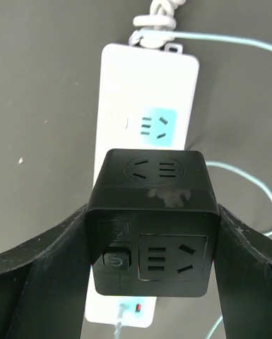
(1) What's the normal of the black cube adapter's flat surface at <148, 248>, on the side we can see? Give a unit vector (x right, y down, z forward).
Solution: [-0.07, 0.41, -0.91]
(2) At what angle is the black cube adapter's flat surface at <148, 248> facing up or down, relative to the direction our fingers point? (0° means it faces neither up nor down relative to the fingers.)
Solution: 25° up
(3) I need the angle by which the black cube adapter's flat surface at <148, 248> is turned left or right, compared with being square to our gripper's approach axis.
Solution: 0°
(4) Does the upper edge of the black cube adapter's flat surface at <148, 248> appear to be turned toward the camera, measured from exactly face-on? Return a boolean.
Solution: true
